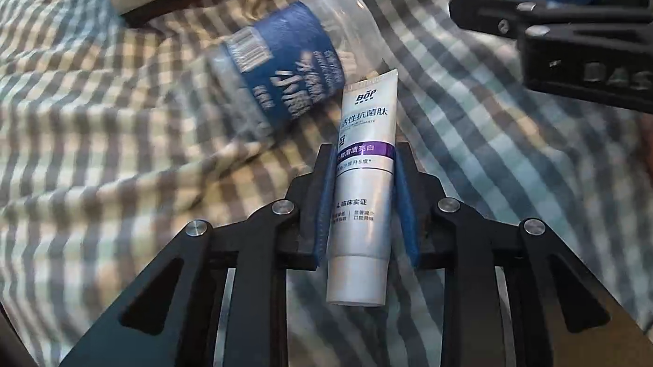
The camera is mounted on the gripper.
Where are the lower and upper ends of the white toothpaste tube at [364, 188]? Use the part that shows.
[356, 306] and [371, 68]
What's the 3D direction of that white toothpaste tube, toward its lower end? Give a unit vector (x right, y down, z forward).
[-0.13, 0.88, -0.45]
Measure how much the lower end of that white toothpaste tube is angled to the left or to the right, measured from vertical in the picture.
Left by 4°
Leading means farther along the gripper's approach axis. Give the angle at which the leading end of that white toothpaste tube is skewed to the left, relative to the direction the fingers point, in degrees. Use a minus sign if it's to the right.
-4
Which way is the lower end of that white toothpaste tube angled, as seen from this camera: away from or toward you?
Toward
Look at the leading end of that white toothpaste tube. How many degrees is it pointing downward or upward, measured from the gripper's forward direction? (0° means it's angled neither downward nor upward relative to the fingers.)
Up by 26°
